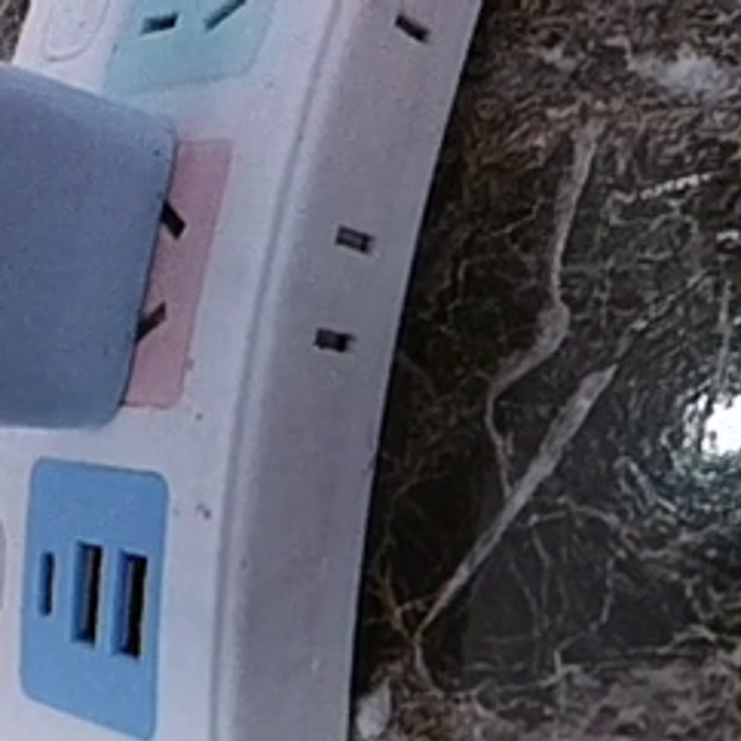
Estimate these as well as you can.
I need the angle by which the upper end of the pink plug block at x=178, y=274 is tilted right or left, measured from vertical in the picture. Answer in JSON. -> {"direction": "right", "degrees": 11}
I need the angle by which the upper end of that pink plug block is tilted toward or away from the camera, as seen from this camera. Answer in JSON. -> {"direction": "away", "degrees": 7}
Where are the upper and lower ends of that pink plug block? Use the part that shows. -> x=209, y=142 and x=156, y=407
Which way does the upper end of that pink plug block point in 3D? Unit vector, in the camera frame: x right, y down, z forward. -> (0.15, -0.99, 0.06)
